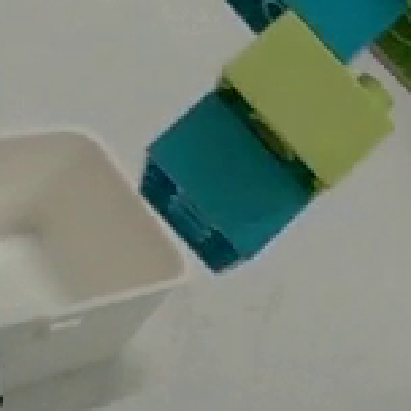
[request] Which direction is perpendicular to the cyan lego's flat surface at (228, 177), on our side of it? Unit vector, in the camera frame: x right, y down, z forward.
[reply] [0.02, -0.11, -0.99]
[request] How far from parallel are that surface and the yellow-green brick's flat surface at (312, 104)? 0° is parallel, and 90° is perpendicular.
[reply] 3°
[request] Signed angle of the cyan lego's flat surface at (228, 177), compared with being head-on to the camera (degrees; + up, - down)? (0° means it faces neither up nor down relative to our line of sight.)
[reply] 8
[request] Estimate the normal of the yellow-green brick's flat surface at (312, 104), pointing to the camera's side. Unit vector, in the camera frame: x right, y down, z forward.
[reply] [0.04, -0.06, -1.00]
